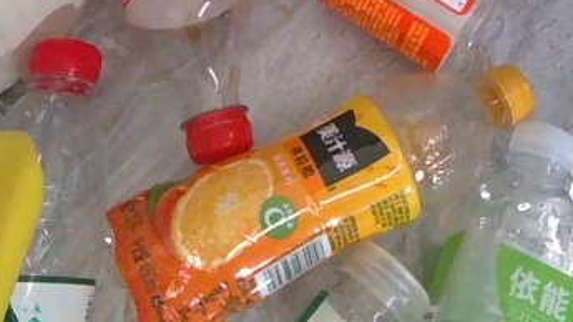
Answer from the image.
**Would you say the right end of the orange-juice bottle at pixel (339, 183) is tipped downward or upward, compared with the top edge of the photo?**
upward

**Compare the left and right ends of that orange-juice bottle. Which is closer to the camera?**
the left end

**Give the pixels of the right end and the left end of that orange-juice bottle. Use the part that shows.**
(528, 82) and (128, 296)

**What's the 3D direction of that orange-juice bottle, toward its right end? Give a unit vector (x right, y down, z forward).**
(0.89, -0.42, 0.18)

